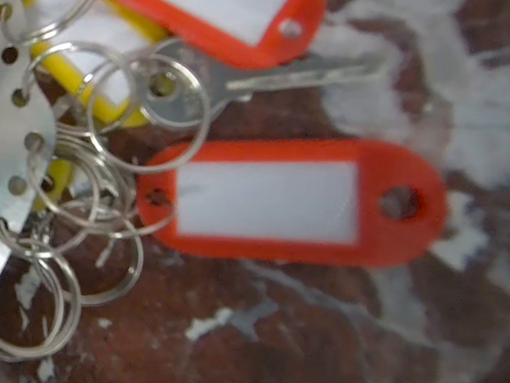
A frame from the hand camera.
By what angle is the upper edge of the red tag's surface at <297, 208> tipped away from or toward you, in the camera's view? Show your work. Normal (right, down, forward): [0.23, 0.10, -0.97]
Result: 8 degrees toward.
